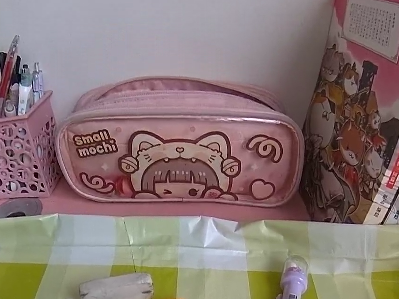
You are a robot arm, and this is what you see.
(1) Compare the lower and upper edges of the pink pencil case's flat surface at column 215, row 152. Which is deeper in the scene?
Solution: Lower
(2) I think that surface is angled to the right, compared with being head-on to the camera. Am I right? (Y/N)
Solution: Y
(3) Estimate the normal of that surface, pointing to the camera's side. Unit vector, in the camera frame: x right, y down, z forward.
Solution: (0.12, 0.40, -0.91)
